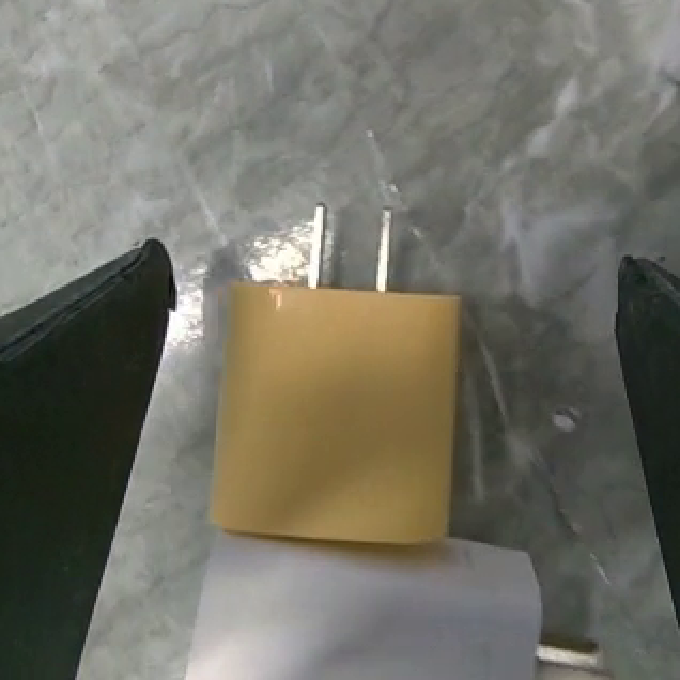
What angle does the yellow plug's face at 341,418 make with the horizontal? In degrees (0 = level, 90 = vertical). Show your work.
Normal (right, down, forward): (-0.10, 0.08, -0.99)
Up: (-0.11, 0.08, -0.99)
Result: 1 degree.

